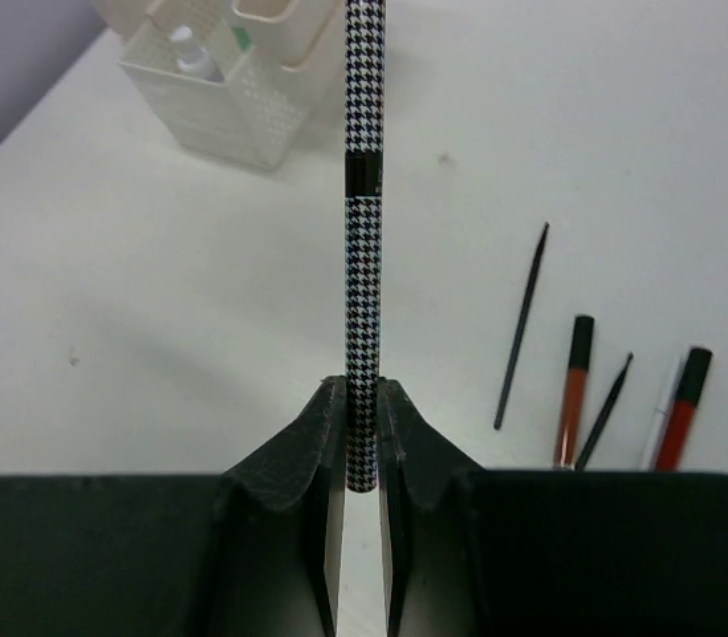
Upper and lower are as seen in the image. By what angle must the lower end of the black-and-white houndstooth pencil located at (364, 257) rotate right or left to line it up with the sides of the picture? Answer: Turn it 1° right
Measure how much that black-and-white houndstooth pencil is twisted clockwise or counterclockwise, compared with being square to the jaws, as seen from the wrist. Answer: 1° clockwise
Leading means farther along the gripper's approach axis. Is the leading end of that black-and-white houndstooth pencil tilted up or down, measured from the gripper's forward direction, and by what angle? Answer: 54° up
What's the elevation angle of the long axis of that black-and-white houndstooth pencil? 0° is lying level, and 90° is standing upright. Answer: 36°
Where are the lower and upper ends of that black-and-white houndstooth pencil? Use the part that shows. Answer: (361, 491) and (366, 0)
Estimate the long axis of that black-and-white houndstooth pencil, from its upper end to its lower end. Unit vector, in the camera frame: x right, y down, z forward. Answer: [-0.01, 0.97, 0.22]
